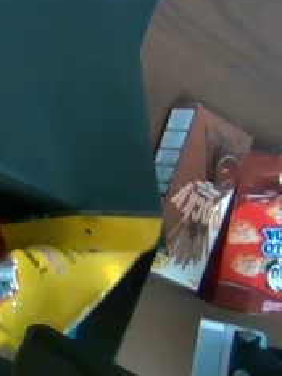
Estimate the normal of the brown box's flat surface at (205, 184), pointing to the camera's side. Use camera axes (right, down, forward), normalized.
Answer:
[0.77, 0.07, -0.63]
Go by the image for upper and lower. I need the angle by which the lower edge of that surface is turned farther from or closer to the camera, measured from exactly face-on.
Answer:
6 deg farther from the camera
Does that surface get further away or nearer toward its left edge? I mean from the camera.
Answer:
nearer
